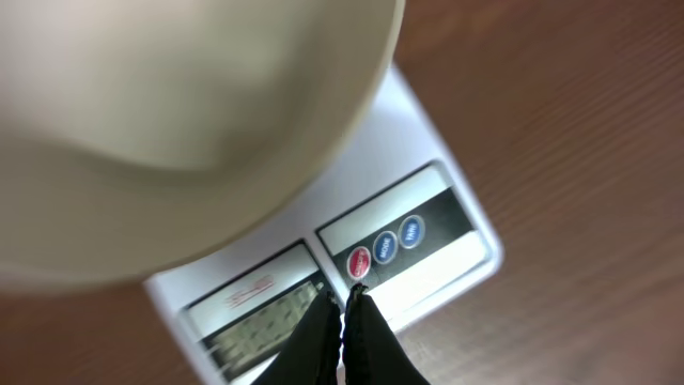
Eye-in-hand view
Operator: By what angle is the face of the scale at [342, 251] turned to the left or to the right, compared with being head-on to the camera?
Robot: to the right by 2°
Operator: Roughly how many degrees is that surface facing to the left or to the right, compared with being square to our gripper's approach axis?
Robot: to the right by 2°
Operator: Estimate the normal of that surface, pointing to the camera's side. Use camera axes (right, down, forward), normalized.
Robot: x=0.03, y=-0.01, z=-1.00
